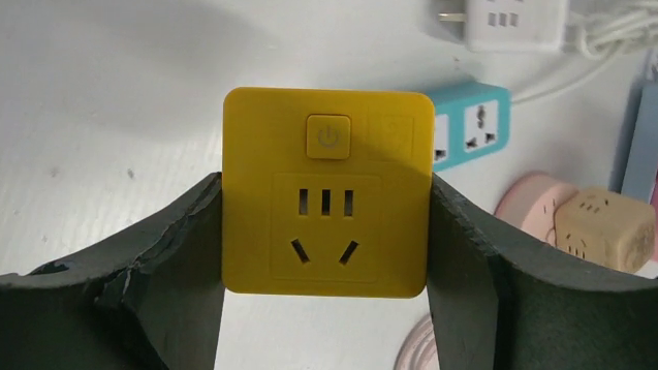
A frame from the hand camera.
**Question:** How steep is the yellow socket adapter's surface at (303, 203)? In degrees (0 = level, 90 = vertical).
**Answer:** 32°.

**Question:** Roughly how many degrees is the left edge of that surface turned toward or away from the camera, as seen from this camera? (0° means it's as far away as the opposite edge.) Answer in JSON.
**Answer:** {"direction": "away", "degrees": 4}

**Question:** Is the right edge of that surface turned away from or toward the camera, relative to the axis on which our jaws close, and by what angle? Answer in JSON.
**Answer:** {"direction": "toward", "degrees": 1}

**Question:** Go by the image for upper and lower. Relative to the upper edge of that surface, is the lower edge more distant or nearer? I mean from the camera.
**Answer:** More distant.

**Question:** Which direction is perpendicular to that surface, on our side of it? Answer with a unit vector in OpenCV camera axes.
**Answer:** (-0.01, 0.19, -0.98)

